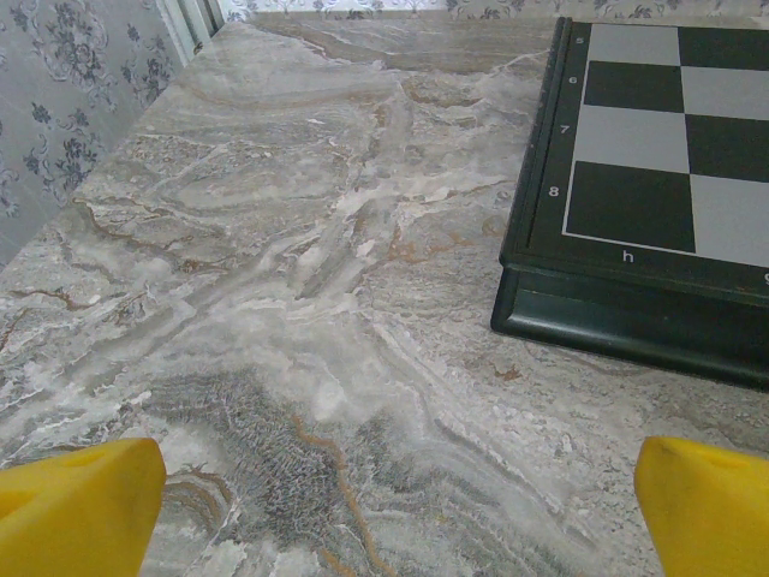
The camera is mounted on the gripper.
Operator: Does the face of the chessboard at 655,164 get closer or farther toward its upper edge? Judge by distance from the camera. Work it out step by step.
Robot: Normal (right, down, forward): [-0.09, -0.61, -0.78]
Result: Farther
